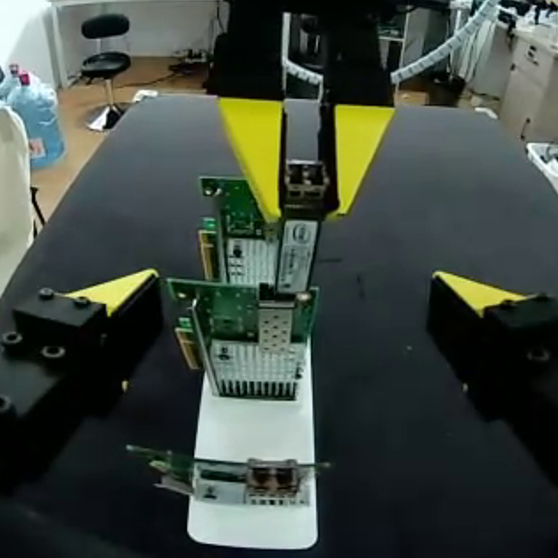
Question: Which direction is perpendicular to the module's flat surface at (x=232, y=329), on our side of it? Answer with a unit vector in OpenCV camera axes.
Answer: x=0.00, y=0.72, z=-0.69

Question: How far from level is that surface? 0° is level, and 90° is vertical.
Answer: 84°.

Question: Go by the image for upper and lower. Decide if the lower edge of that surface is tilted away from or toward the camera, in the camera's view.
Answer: Away from the camera.

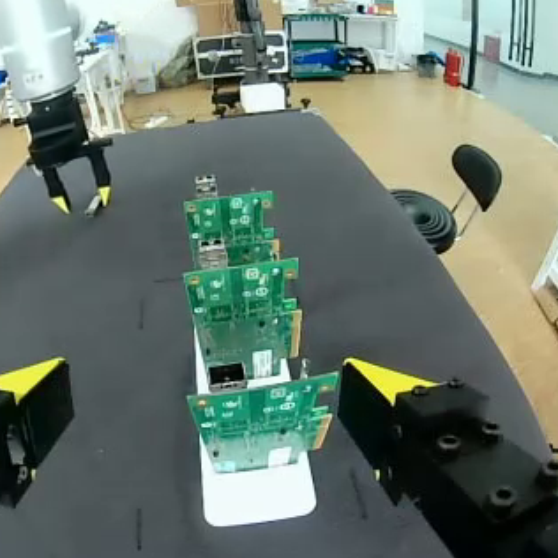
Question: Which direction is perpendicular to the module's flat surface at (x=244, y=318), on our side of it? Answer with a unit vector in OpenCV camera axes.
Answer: x=0.20, y=0.67, z=-0.71

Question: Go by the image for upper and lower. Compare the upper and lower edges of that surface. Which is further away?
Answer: The lower edge.

